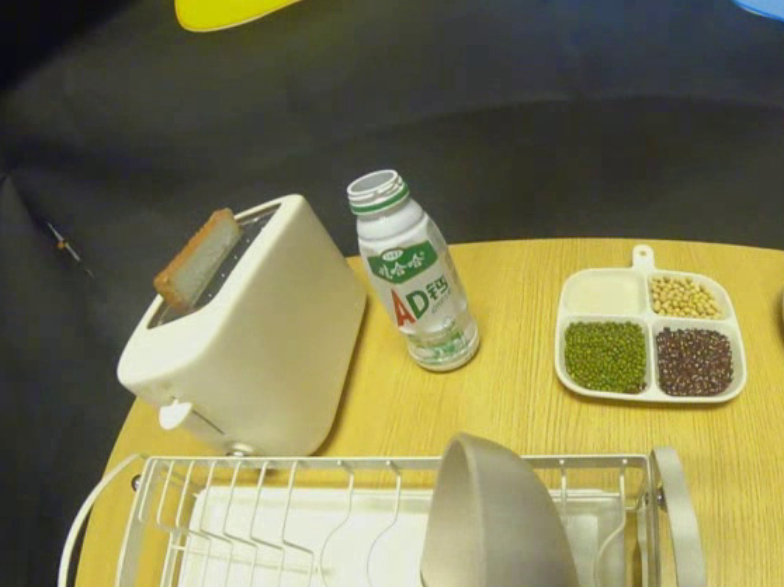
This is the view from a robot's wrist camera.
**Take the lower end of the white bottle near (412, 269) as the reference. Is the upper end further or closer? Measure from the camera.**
Closer.

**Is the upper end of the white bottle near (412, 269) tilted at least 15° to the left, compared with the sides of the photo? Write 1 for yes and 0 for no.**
1

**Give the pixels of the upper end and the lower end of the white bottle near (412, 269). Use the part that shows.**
(371, 172) and (456, 368)

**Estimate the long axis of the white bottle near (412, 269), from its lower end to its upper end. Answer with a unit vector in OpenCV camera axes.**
(-0.35, -0.79, -0.50)

